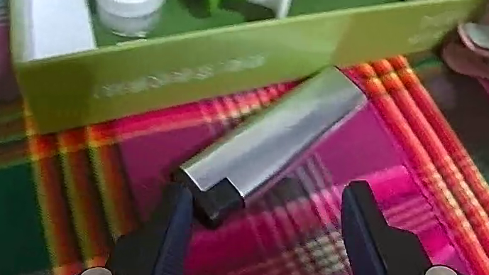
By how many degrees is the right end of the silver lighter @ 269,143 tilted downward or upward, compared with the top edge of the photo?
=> 38 deg up
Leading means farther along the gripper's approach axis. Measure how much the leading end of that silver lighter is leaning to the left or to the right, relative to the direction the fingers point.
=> 47 deg right
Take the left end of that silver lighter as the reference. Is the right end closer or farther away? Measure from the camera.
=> farther away
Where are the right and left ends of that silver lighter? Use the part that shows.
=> 351,77 and 186,206
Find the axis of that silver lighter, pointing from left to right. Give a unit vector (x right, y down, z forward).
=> (0.72, -0.53, 0.46)
